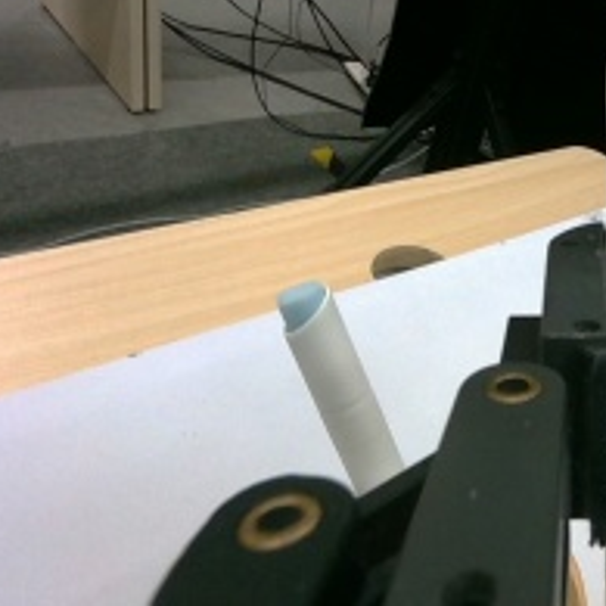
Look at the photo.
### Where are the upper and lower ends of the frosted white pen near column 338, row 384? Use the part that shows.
column 295, row 287 and column 382, row 483

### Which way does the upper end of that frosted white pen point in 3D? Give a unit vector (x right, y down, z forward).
[-0.38, -0.90, -0.22]

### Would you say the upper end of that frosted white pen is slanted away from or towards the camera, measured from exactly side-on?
towards the camera

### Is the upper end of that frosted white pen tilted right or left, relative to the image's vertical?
left

